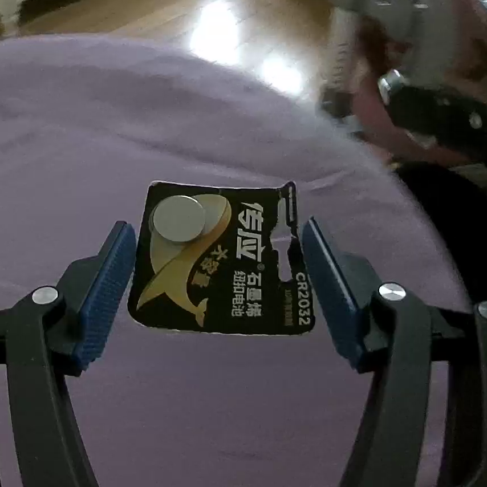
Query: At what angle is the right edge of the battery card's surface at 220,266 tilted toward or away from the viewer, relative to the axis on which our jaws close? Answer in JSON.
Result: {"direction": "away", "degrees": 3}
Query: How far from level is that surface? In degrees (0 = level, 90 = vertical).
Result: 8°.
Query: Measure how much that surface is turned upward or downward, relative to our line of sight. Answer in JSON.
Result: {"direction": "up", "degrees": 20}
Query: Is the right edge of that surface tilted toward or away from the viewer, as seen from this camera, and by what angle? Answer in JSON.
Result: {"direction": "away", "degrees": 4}
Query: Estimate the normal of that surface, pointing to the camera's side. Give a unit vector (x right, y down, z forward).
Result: (0.12, -0.39, -0.91)
